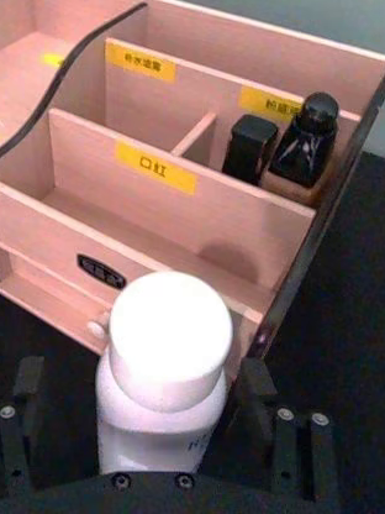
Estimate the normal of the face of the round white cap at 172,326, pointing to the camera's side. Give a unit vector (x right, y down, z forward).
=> [0.09, -0.54, -0.84]
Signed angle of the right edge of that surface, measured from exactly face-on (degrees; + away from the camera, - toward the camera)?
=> 4
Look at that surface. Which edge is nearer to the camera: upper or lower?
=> the lower edge
